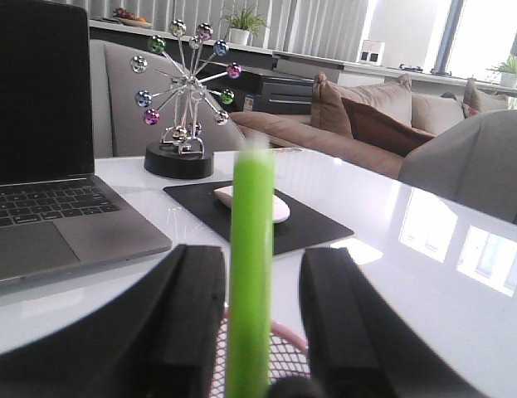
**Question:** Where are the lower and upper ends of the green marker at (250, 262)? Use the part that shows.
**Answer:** (246, 397) and (254, 143)

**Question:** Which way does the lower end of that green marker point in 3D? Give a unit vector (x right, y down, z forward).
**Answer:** x=-0.03, y=1.00, z=-0.04

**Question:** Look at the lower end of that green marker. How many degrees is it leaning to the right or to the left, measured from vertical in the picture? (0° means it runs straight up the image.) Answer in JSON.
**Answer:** {"direction": "left", "degrees": 2}

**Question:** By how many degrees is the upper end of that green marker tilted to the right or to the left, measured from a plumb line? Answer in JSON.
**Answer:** {"direction": "left", "degrees": 9}

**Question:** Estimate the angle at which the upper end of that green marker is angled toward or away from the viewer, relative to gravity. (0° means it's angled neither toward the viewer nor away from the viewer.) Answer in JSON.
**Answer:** {"direction": "away", "degrees": 23}

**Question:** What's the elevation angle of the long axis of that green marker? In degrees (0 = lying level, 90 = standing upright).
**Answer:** 66 degrees

